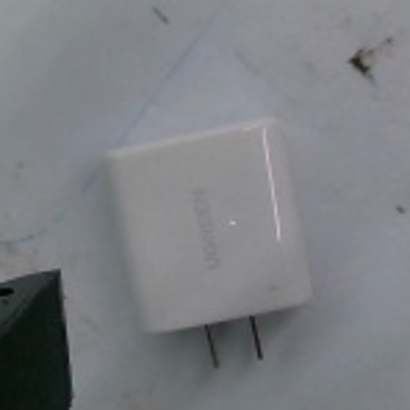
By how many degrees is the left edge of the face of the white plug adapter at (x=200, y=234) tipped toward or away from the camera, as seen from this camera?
away from the camera by 4°
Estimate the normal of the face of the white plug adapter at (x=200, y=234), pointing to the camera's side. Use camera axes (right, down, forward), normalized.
(-0.07, -0.01, -1.00)
